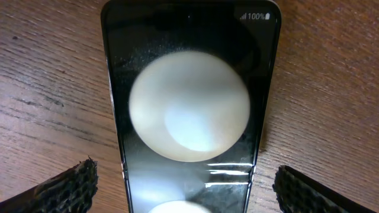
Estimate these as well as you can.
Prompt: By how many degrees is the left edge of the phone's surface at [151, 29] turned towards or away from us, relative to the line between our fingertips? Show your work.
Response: Normal (right, down, forward): [-0.03, 0.37, -0.93]
Line between the fingertips: [1.00, 0.01, 0.00]
Result: 1° away

